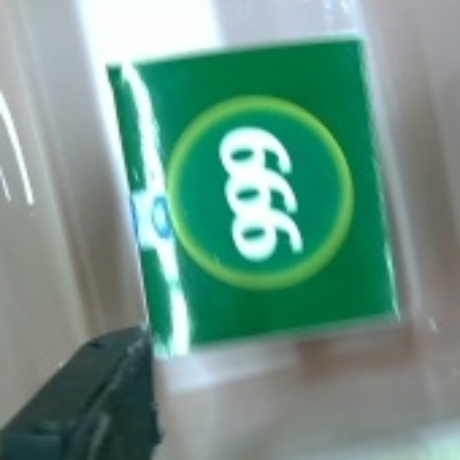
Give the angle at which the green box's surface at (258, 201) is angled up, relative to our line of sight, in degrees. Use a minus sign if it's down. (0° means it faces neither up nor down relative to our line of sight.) 7
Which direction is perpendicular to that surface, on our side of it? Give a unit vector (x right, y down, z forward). x=-0.01, y=-0.07, z=-1.00
